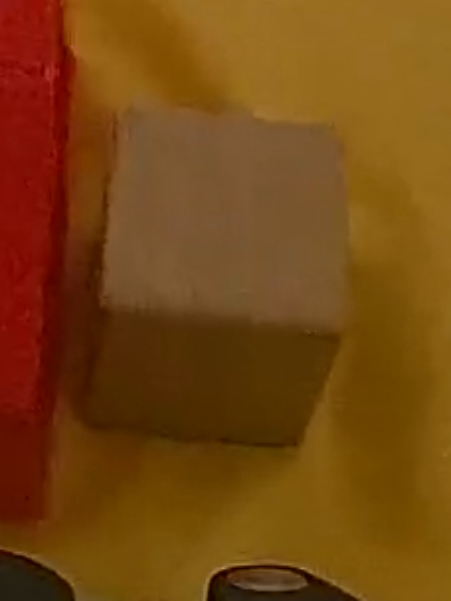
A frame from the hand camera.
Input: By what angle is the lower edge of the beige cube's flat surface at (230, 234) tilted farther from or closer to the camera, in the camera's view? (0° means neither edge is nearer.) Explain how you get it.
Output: Normal (right, down, forward): [0.16, -0.51, -0.84]
Result: Closer to the camera by 34°.
